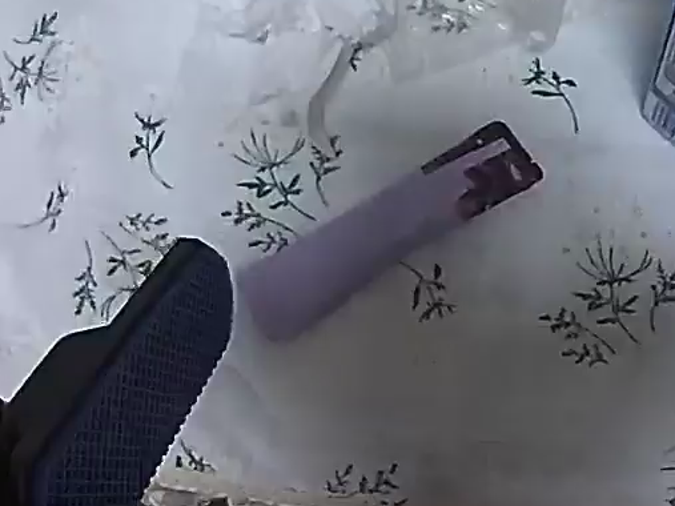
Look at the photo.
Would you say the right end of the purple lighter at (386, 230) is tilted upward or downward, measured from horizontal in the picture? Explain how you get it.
Ends: right (522, 141); left (250, 316)
Result: Up.

